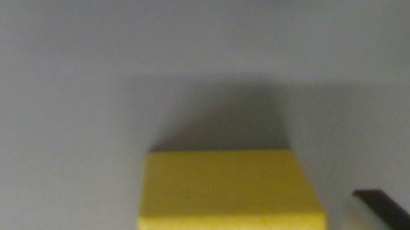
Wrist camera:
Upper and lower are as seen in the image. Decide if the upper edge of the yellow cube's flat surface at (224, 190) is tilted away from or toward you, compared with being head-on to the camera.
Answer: Away
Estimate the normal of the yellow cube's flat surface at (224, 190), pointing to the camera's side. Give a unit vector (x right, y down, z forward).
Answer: x=-0.03, y=-0.95, z=-0.30
